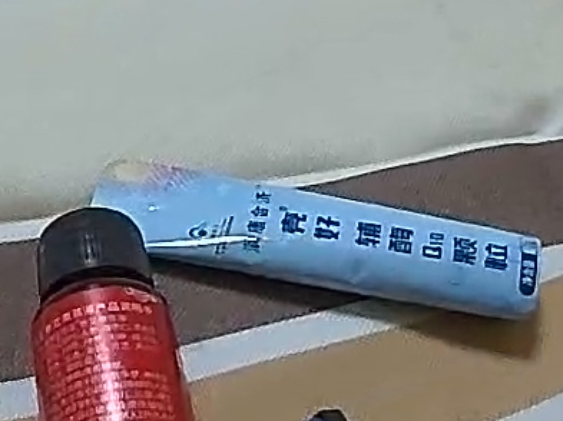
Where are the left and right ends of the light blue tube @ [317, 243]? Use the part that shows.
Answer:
[90, 199] and [541, 288]
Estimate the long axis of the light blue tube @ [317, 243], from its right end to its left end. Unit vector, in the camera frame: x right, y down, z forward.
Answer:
[-0.98, -0.18, 0.08]
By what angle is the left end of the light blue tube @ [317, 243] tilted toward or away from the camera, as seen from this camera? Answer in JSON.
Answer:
{"direction": "away", "degrees": 2}
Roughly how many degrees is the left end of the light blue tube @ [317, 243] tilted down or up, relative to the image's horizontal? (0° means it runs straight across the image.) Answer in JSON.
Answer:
{"direction": "up", "degrees": 11}
